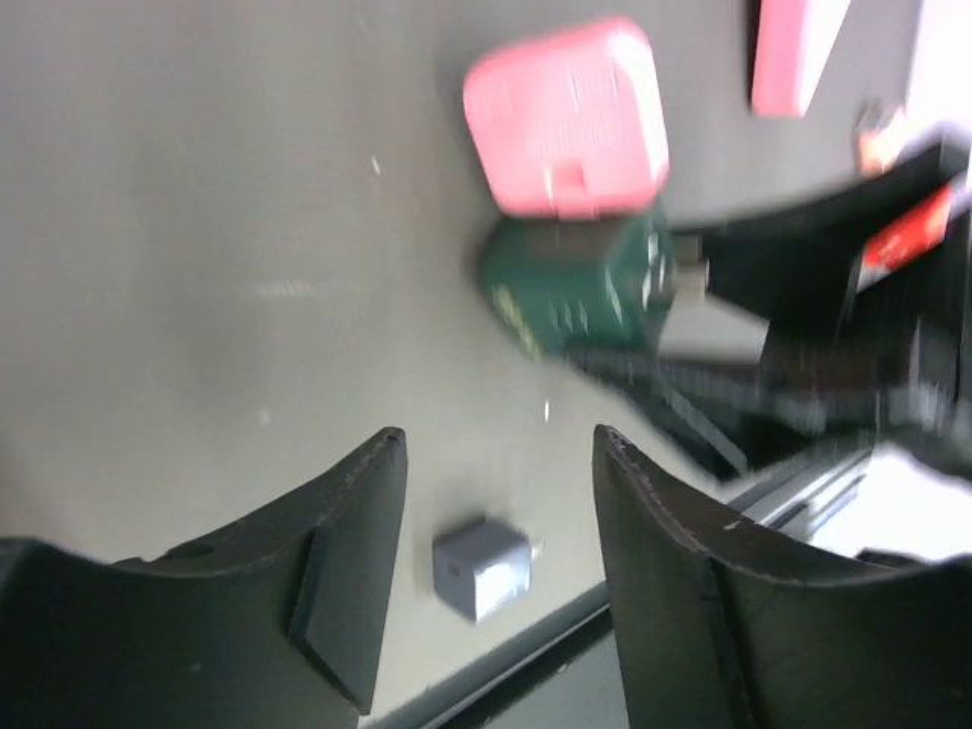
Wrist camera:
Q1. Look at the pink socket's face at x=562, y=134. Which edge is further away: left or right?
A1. left

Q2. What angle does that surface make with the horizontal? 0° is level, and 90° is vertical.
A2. 78 degrees

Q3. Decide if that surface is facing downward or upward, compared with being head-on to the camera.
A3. down

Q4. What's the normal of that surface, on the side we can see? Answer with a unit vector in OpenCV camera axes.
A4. [-0.47, 0.66, -0.58]

